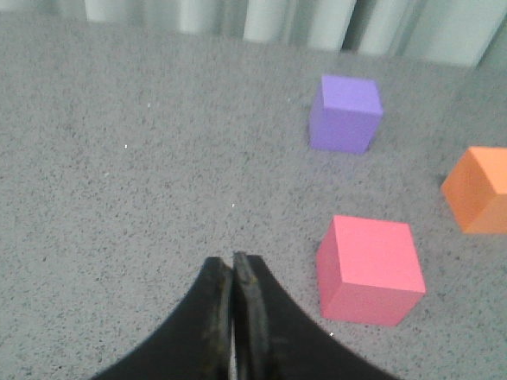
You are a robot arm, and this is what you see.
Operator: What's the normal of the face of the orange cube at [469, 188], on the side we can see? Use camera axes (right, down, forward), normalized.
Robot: [-0.99, 0.01, -0.15]
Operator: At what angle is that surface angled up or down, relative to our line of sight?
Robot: 1 degree down.
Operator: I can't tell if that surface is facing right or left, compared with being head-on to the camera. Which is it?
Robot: Left.
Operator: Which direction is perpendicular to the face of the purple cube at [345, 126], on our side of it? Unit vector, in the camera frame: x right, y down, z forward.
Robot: [-0.03, 0.76, -0.65]
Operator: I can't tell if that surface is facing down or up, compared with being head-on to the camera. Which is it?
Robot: Down.
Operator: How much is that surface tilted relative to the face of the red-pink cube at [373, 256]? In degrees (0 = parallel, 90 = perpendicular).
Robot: 90 degrees.
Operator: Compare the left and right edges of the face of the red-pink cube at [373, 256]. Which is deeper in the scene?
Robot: Right.
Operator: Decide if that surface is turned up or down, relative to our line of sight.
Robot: Up.
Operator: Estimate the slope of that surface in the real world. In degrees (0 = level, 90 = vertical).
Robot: 1 degree.
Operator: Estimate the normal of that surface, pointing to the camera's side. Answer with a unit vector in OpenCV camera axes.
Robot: [0.13, -0.65, -0.75]
